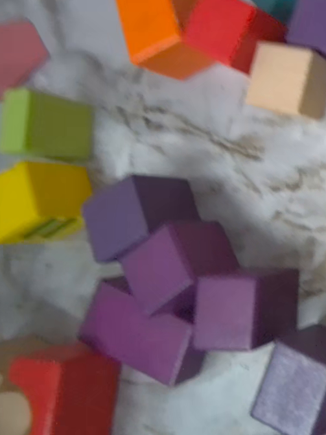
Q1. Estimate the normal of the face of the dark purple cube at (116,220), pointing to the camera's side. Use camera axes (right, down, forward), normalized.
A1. x=-0.72, y=-0.04, z=-0.70

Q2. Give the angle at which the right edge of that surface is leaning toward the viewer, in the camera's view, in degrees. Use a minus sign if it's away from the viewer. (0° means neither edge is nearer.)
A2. 49

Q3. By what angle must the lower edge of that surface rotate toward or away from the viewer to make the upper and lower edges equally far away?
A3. turn it 4° away from the viewer

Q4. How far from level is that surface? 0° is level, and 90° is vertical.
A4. 1°

